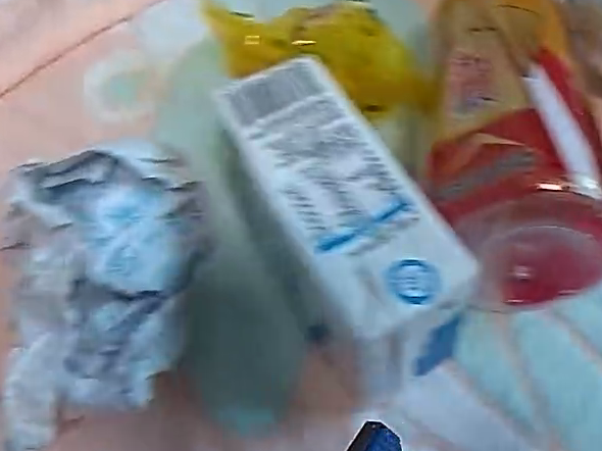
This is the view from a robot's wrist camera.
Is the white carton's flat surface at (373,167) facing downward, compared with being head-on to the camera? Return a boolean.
false
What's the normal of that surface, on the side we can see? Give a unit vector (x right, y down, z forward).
x=-0.10, y=-0.53, z=-0.84
